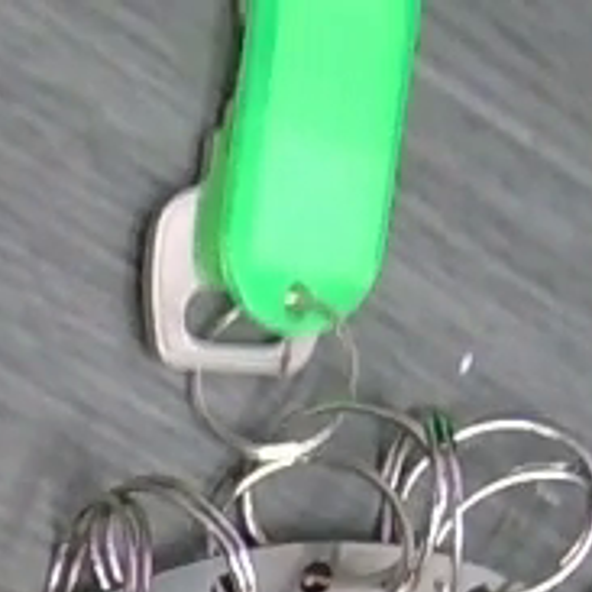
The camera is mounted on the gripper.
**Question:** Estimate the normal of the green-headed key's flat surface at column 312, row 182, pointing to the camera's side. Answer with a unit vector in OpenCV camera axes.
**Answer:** x=0.57, y=-0.06, z=-0.82

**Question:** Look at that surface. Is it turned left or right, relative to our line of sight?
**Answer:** Right

